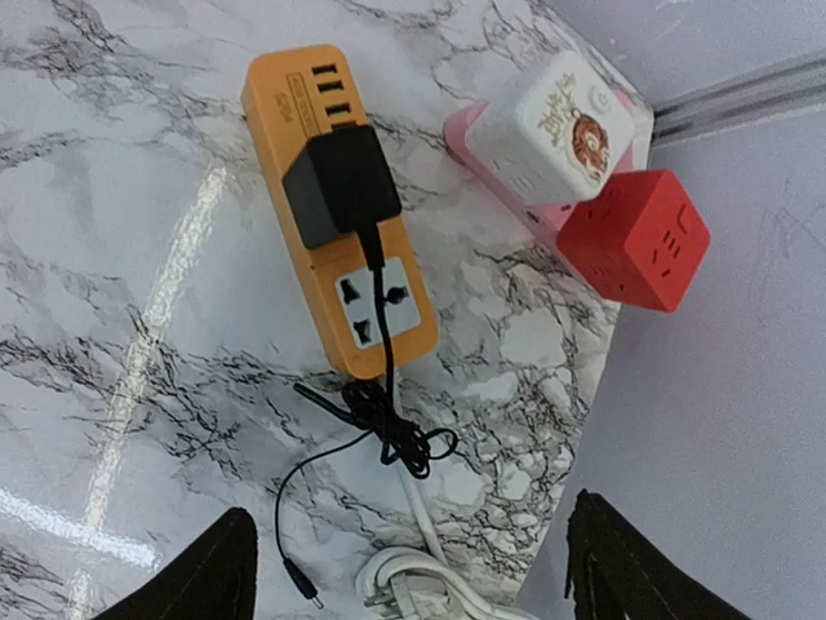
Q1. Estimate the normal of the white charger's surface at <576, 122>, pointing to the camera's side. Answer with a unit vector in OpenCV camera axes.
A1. x=0.30, y=0.15, z=-0.94

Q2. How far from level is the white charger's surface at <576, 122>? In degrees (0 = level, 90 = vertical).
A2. 12 degrees.

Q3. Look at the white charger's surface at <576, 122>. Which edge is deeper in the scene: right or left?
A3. The right edge.

